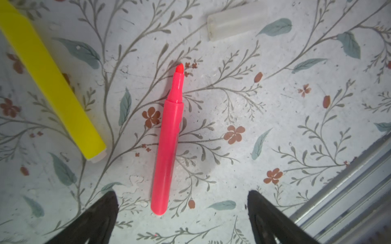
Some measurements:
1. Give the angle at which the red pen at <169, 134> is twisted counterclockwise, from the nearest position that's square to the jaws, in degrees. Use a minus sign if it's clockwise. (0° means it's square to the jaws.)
-11
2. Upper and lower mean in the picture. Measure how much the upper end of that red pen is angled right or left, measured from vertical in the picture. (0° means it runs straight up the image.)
9° right
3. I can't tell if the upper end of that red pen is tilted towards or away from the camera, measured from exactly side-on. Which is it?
towards the camera
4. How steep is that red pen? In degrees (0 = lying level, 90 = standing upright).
1°
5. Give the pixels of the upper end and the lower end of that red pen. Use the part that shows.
<180, 63> and <156, 215>
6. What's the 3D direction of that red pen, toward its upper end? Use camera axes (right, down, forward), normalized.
x=0.20, y=-0.96, z=-0.21
